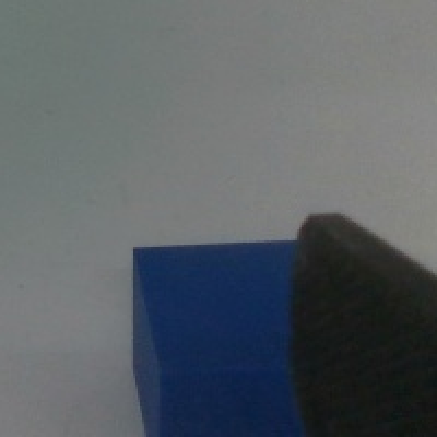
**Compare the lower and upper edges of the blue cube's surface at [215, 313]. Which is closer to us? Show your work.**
Normal (right, down, forward): [0.04, -0.77, -0.64]
Result: lower

